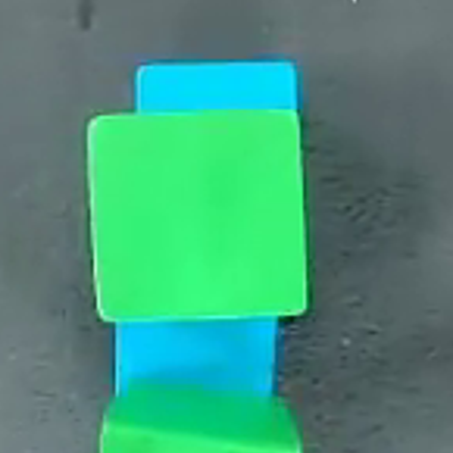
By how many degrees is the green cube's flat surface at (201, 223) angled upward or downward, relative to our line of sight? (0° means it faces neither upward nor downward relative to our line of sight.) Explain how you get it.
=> Normal (right, down, forward): x=0.00, y=0.04, z=-1.00
Result: Downward by 2 deg.
